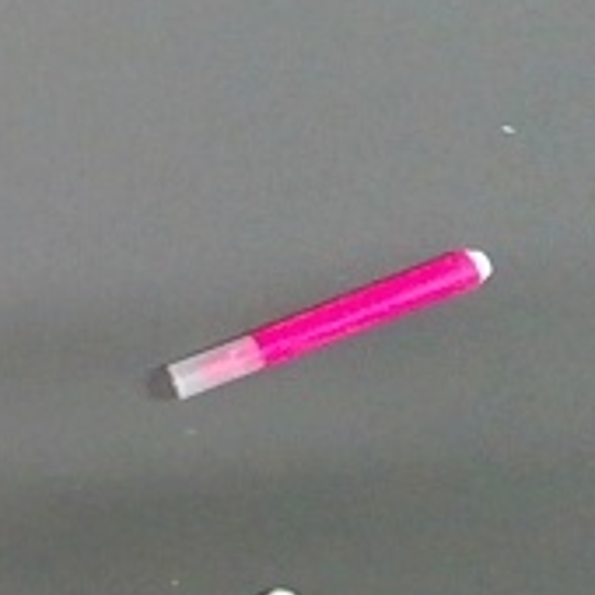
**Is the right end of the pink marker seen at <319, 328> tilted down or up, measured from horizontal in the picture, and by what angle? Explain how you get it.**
Ends: right <489, 260>; left <162, 390>
Result: Up by 22 deg.

